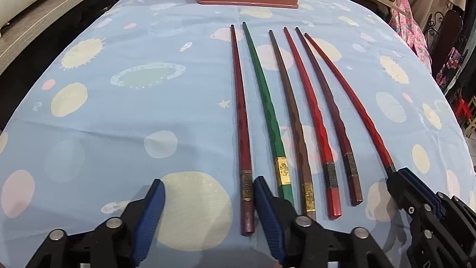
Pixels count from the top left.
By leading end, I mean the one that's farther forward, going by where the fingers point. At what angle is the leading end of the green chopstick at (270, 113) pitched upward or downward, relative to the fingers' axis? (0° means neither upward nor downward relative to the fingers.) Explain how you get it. Ends: upper (243, 22); lower (288, 206)
Axis, lower to upper (right, down, forward): (-0.09, -0.82, 0.56)
Fingers: (-0.15, -0.29, 0.94)
Result: 38° up.
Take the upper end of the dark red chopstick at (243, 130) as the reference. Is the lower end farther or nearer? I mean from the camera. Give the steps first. Ends: lower (247, 236); upper (231, 25)
Axis, upper to lower (right, down, forward): (0.05, 0.83, -0.56)
Result: Nearer.
